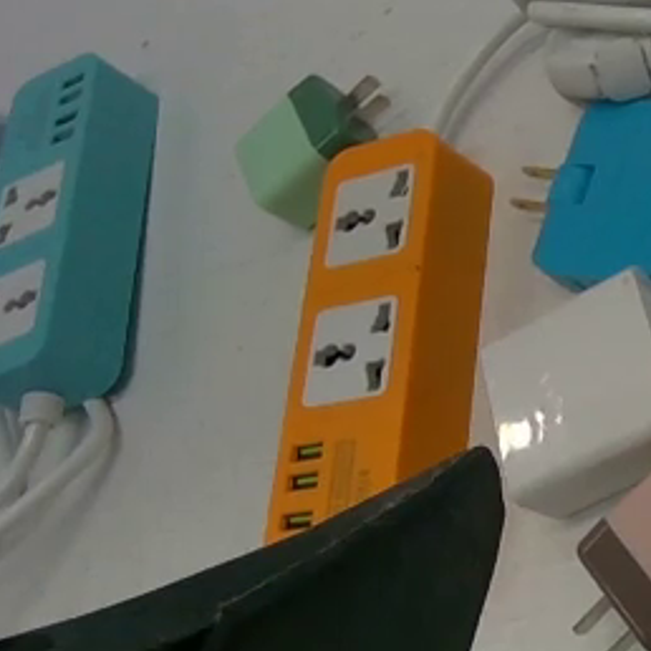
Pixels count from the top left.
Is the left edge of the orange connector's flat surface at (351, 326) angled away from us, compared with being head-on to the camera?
yes

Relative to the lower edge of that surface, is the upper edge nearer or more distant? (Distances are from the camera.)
more distant

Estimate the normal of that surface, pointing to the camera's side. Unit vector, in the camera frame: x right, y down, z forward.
(-0.69, -0.36, -0.62)

